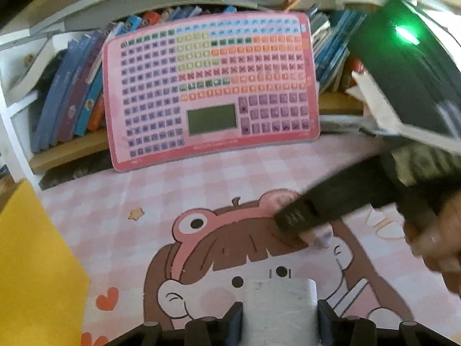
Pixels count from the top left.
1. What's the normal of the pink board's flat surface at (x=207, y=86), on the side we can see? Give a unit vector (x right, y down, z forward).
x=0.06, y=0.13, z=-0.99
